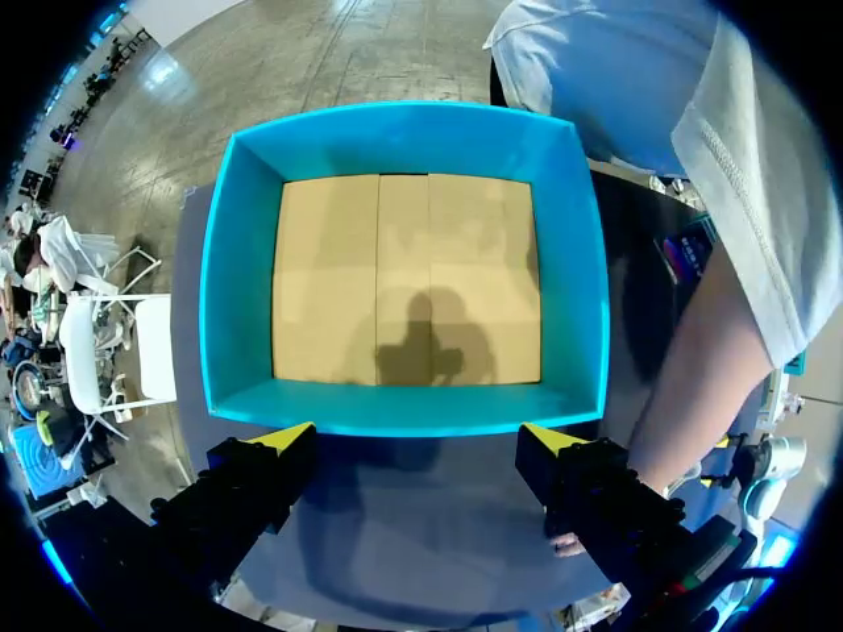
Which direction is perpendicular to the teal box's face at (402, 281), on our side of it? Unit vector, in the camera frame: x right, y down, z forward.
x=0.02, y=-0.03, z=-1.00
